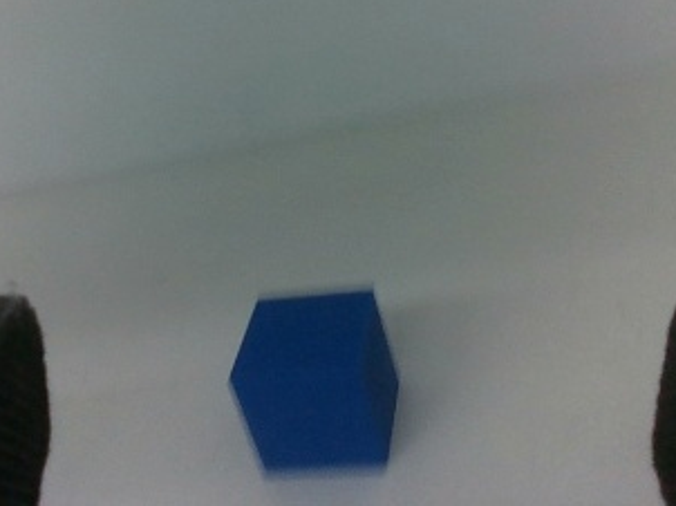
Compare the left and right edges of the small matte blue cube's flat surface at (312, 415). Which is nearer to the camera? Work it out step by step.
Normal (right, down, forward): (-0.13, 0.59, -0.79)
Result: the right edge

